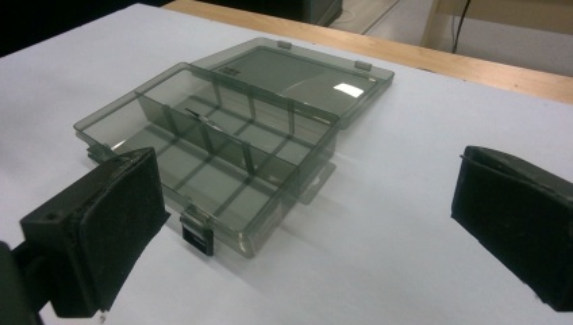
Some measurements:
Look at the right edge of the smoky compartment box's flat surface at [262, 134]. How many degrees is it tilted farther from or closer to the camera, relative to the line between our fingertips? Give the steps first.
Normal (right, down, forward): (-0.06, -0.67, -0.74)
Line between the fingertips: (1.00, 0.01, 0.01)
Result: 4 deg closer
